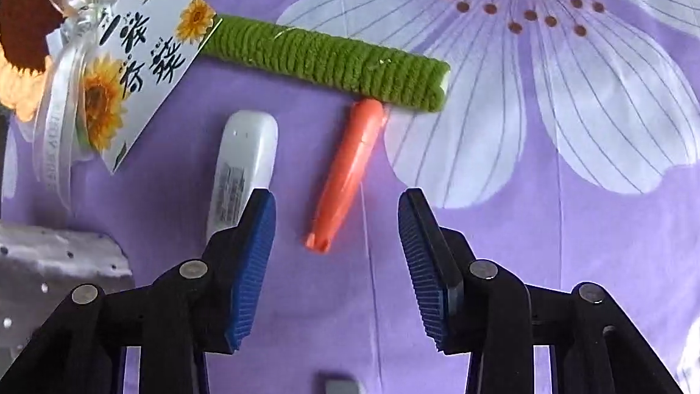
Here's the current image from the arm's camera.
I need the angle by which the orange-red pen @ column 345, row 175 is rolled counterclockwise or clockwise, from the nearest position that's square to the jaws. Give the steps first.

Ends: upper column 373, row 99; lower column 316, row 251
Axis, lower to upper (right, down, forward): x=0.35, y=-0.94, z=-0.07
Fingers: x=-0.04, y=-0.49, z=0.87
Result: 22° CW

